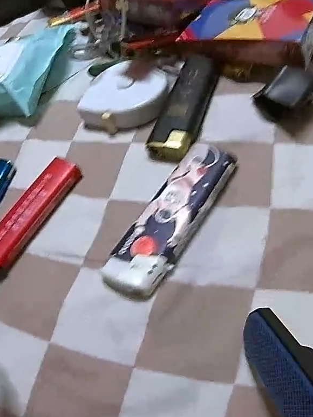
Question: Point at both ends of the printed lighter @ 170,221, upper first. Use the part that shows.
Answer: 220,147 and 117,293

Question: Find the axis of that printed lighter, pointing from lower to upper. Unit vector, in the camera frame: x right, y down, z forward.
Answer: x=0.56, y=-0.76, z=0.33

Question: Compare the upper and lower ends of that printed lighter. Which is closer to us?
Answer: The lower end

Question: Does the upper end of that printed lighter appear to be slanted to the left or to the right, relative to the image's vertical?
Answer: Right

